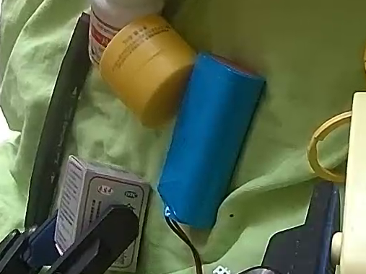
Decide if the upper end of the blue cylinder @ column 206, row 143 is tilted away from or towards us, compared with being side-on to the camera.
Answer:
towards
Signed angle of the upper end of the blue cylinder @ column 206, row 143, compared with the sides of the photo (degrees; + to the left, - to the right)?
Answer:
-17
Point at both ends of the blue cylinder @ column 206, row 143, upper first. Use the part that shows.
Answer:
column 231, row 62 and column 183, row 224
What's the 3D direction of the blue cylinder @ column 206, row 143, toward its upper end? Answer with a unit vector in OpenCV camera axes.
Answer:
(0.27, -0.91, -0.31)
